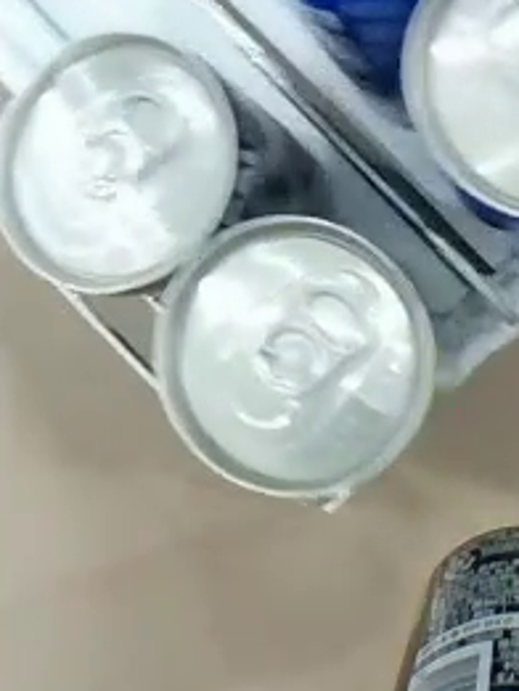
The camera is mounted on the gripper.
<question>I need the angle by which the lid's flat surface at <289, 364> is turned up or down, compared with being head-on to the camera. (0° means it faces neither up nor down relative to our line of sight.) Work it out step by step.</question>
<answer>Normal (right, down, forward): [-0.22, 0.08, -0.97]
Result: 6° down</answer>
